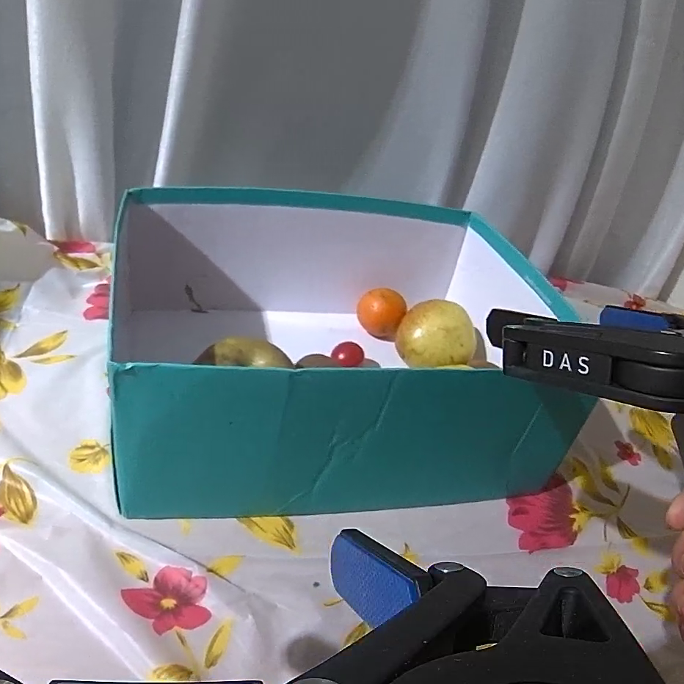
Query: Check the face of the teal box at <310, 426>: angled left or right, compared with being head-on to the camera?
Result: right
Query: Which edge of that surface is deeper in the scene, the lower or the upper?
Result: lower
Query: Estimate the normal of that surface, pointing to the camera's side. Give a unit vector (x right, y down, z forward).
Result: [0.26, 0.60, -0.75]
